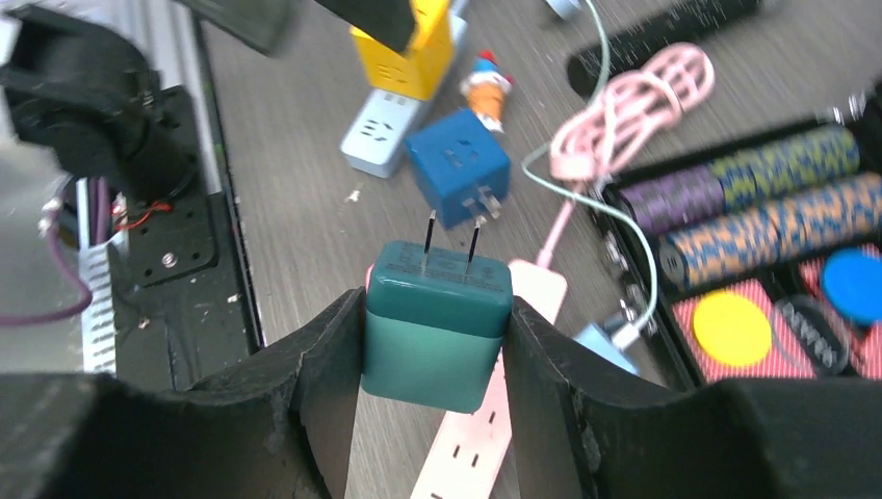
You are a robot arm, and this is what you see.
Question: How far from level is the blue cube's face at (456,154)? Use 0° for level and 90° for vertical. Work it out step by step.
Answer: Normal (right, down, forward): x=-0.07, y=-0.36, z=-0.93
Up: x=-0.07, y=-0.37, z=-0.92
Result: 1 degree

